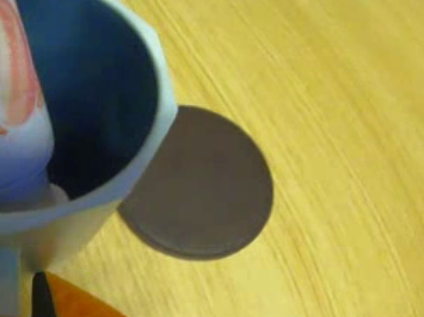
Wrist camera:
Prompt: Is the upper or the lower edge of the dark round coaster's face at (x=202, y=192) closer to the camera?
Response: The lower edge

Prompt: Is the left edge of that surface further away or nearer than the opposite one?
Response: Nearer

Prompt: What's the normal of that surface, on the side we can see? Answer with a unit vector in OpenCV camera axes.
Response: (0.42, -0.37, -0.83)

